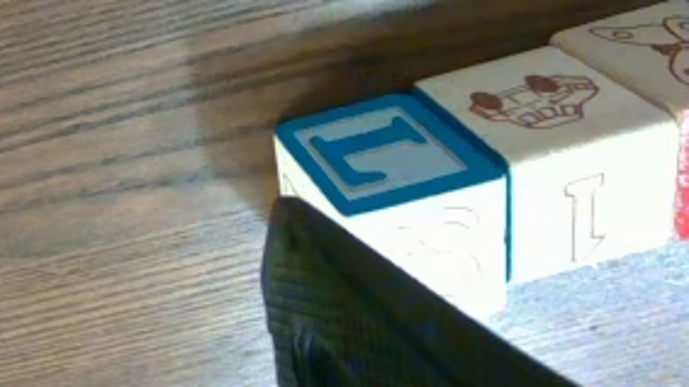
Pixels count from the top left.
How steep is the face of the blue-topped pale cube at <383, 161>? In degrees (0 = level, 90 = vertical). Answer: 87°
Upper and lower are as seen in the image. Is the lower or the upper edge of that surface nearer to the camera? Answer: lower
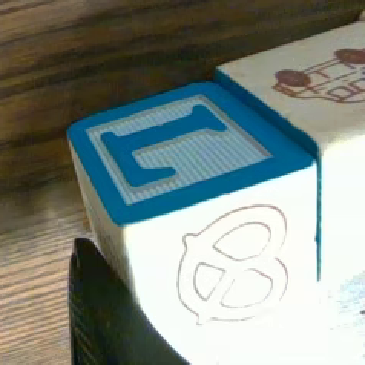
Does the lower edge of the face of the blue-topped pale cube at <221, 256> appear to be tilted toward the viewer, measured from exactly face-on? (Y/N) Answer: N
